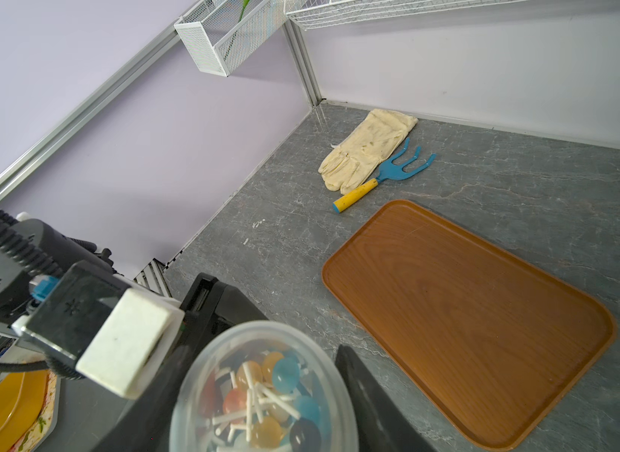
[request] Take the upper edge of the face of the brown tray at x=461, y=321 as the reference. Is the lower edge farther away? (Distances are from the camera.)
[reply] no
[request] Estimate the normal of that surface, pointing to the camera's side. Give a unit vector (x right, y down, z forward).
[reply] x=-0.32, y=-0.55, z=-0.77
